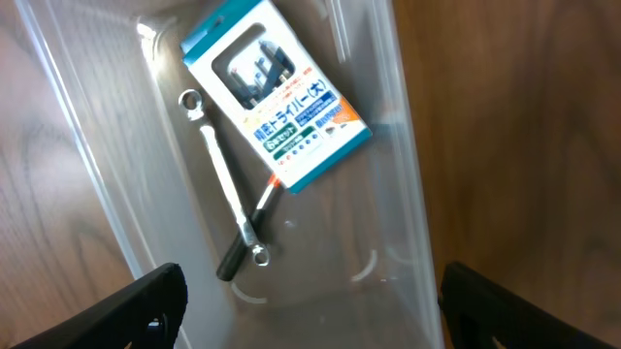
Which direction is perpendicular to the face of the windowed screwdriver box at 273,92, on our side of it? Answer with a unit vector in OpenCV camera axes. (-0.06, 0.25, -0.97)
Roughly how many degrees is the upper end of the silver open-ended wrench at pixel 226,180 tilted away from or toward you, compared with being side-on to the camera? 7 deg toward
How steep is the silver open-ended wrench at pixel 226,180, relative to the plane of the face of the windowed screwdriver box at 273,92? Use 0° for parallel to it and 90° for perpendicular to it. 2 deg
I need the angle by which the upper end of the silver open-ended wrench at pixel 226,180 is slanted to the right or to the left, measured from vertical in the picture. 22 deg left
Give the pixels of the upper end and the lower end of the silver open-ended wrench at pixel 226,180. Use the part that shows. 190,89 and 260,267
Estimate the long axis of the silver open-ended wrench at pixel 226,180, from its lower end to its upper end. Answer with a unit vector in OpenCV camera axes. (-0.32, -0.93, -0.18)
